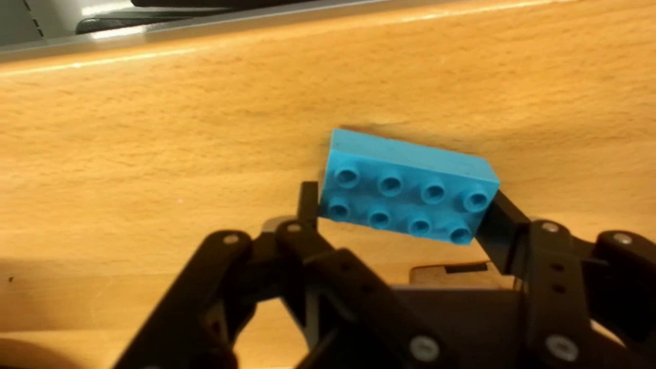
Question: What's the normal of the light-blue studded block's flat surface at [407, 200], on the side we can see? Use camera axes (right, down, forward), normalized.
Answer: x=-0.05, y=0.48, z=-0.88

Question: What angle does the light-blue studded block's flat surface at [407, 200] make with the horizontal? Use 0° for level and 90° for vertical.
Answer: 4°

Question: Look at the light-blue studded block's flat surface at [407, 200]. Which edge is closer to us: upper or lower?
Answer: upper

